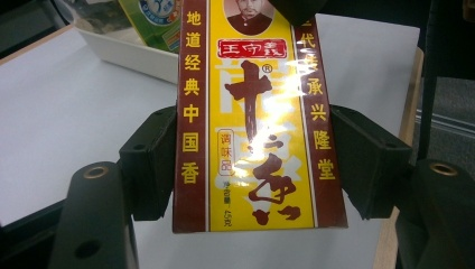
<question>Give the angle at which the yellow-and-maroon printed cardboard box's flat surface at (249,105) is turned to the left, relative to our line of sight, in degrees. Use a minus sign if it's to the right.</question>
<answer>-7</answer>
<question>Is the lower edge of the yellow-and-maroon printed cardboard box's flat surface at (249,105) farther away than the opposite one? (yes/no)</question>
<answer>no</answer>
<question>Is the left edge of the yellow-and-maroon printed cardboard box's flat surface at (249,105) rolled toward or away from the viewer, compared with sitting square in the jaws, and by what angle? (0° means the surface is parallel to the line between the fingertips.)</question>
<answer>toward by 4 degrees</answer>
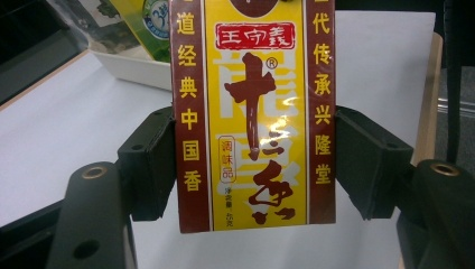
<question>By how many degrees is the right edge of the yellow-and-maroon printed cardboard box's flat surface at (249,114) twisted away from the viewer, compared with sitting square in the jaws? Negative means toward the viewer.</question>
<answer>3</answer>
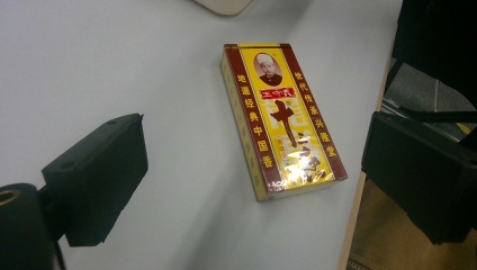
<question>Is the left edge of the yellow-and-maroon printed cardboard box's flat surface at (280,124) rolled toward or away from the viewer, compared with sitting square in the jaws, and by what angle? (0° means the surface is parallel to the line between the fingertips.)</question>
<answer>toward by 13 degrees</answer>
